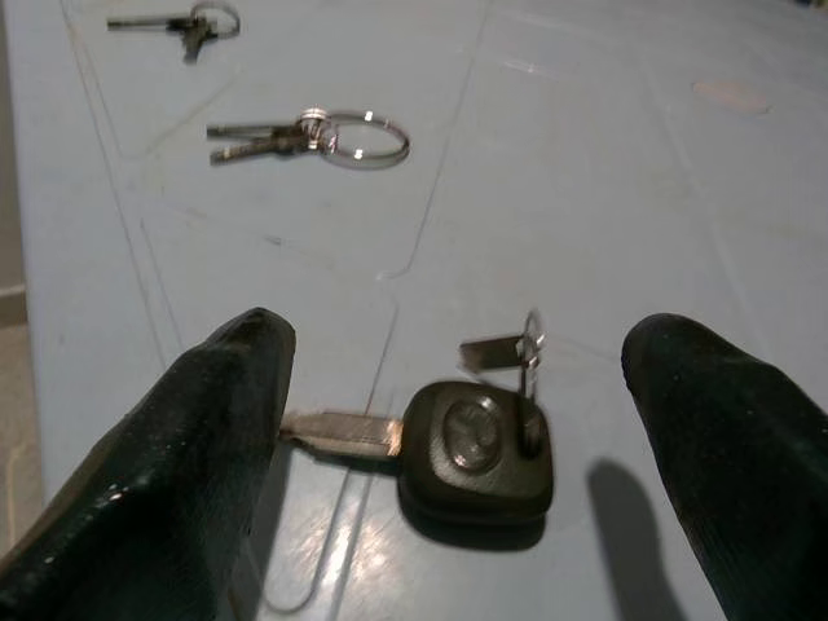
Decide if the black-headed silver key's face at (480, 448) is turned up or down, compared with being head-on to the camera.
Up
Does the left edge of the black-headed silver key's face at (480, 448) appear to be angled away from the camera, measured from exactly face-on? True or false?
False
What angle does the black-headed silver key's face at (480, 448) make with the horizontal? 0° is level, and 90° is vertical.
3°
